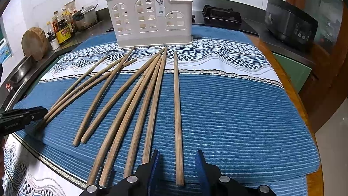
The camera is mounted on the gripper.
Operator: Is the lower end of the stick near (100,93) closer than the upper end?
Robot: yes
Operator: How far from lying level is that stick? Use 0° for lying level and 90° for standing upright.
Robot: 0 deg
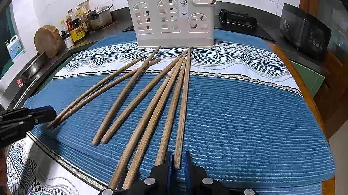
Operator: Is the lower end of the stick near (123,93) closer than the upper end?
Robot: yes
